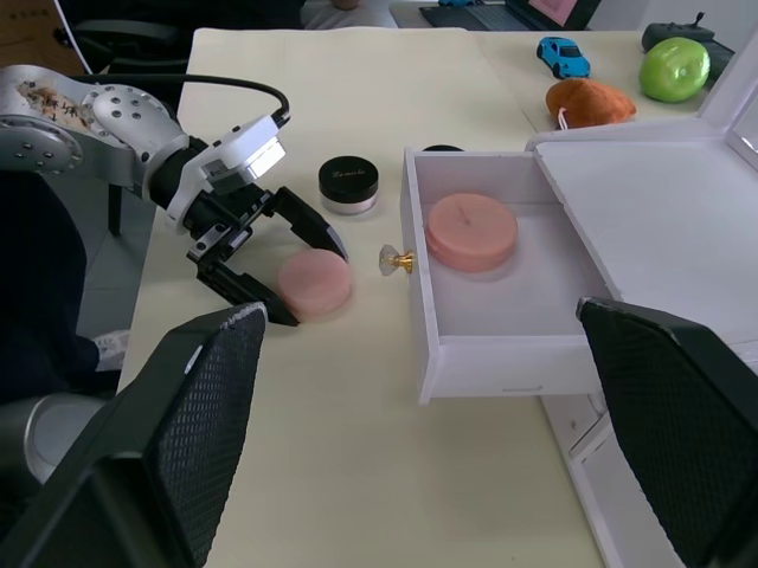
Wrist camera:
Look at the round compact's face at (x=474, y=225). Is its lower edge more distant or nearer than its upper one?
nearer

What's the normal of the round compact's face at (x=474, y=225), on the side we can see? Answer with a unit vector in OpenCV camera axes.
x=0.06, y=-0.61, z=-0.79

